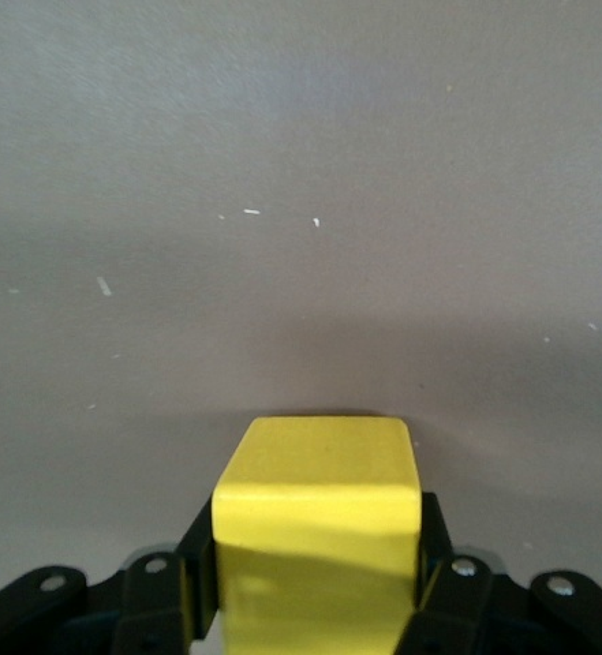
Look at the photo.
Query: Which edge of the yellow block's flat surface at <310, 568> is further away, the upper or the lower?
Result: lower
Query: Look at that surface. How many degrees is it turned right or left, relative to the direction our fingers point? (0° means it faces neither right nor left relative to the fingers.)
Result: 0°
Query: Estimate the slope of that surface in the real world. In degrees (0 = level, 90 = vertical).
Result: 5°
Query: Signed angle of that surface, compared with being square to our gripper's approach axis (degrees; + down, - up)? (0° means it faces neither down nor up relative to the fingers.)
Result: 1
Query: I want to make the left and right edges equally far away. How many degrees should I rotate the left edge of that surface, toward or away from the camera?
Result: turn it toward the camera by 5°
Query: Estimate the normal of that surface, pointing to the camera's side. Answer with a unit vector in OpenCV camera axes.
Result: [-0.10, 0.13, -0.99]
